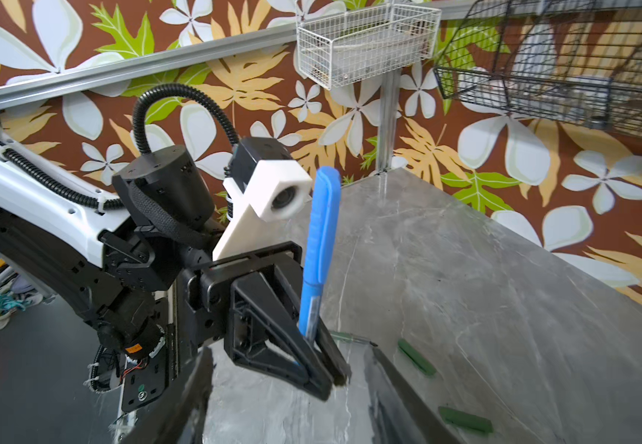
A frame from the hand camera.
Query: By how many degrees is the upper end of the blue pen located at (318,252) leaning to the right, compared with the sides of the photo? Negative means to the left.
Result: 9
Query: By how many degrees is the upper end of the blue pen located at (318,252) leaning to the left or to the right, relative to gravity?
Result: right by 14 degrees
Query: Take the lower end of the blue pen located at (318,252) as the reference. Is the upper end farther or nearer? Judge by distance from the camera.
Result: nearer
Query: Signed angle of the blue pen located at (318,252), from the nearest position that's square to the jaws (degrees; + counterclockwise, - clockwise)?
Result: -5
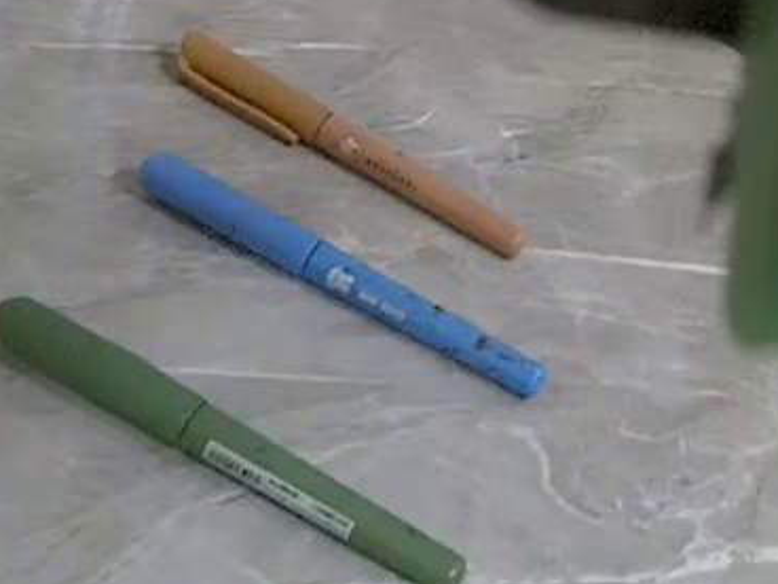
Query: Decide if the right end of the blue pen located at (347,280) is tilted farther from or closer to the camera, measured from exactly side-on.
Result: closer
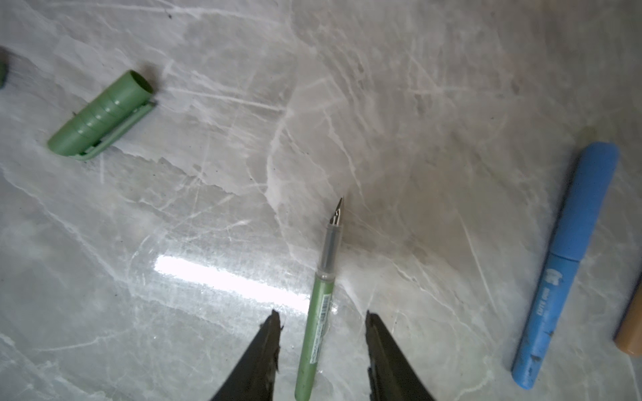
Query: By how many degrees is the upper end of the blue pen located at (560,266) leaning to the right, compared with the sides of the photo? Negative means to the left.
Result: 16
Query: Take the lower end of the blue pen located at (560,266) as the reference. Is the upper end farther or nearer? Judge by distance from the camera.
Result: nearer
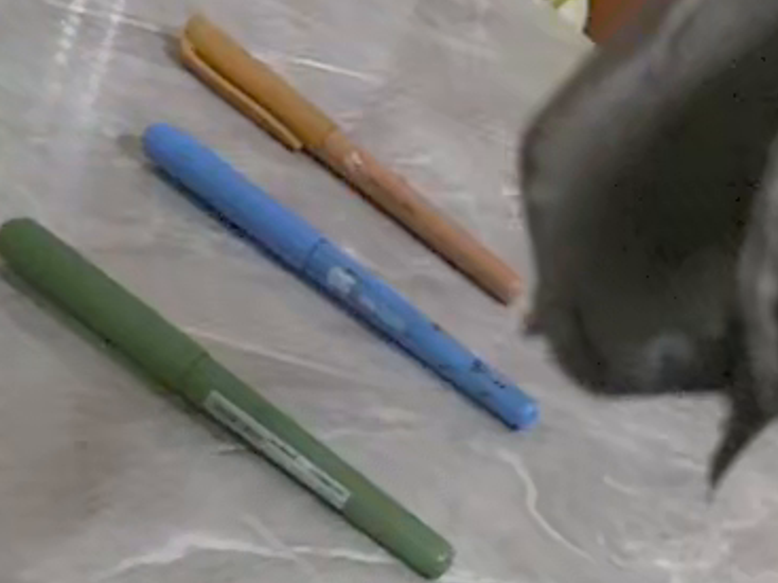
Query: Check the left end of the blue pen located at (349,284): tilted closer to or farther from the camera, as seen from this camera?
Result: farther
